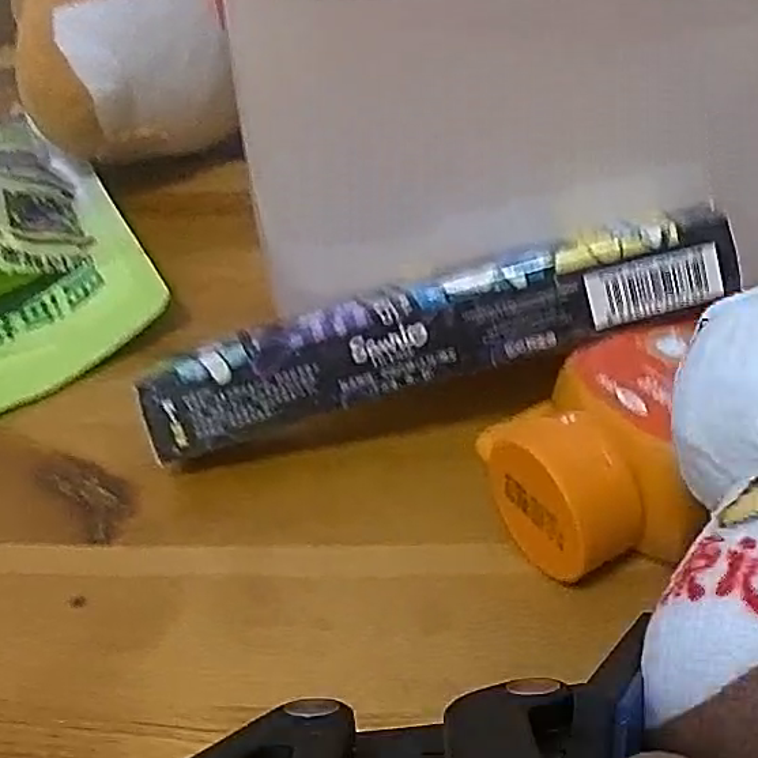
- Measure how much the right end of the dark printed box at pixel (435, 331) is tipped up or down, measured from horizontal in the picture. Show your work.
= Ends: right (737, 243); left (142, 429)
Result: 17° up
